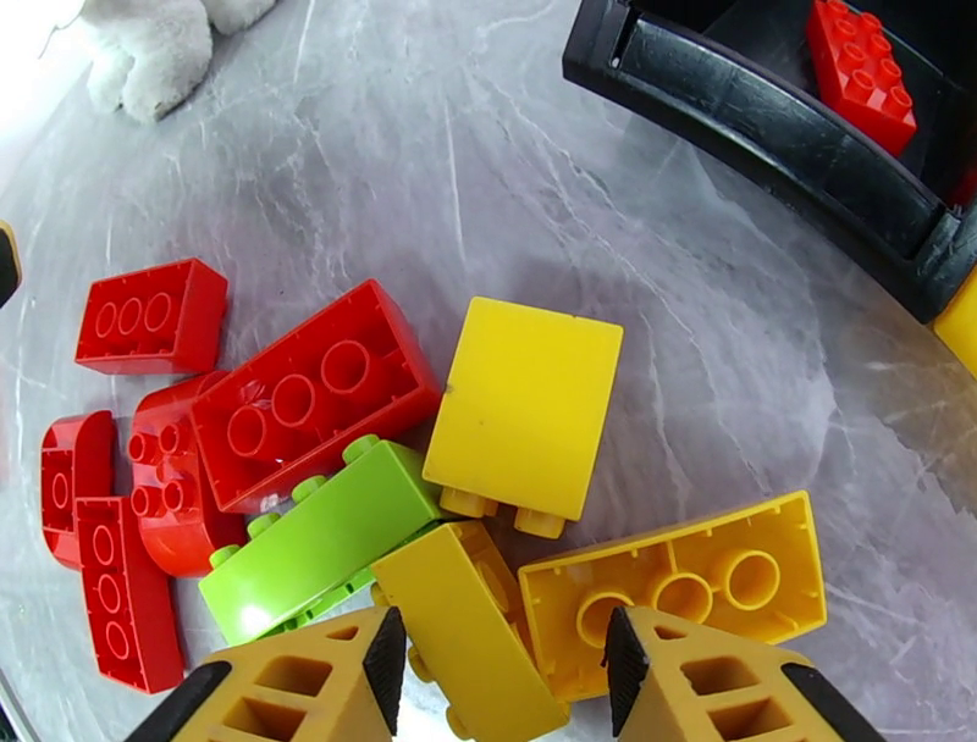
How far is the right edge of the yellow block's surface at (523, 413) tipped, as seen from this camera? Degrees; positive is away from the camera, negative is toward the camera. -7
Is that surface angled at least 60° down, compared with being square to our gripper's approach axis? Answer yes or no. no
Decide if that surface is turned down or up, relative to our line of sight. up
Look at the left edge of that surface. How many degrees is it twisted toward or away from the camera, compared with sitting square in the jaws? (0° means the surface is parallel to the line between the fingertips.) away from the camera by 9°
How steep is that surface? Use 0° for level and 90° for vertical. 0°
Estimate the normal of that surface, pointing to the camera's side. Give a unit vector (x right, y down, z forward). [-0.18, -0.24, -0.95]
